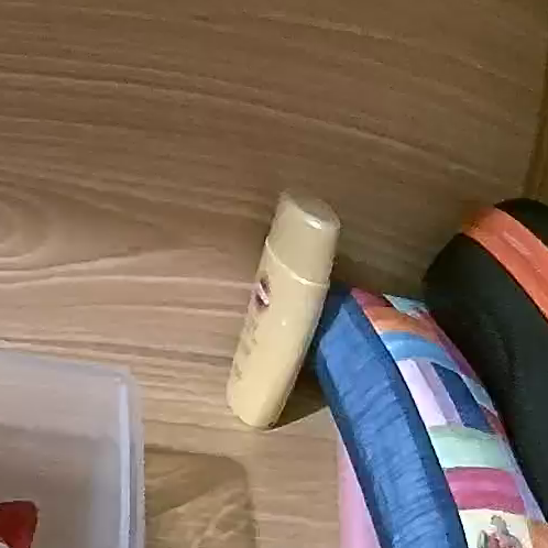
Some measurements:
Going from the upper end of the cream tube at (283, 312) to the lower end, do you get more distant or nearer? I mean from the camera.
more distant
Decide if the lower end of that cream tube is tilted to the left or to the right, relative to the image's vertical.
left
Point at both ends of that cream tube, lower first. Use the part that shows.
(246, 424) and (312, 197)
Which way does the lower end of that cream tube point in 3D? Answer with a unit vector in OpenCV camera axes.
x=-0.27, y=0.87, z=0.42
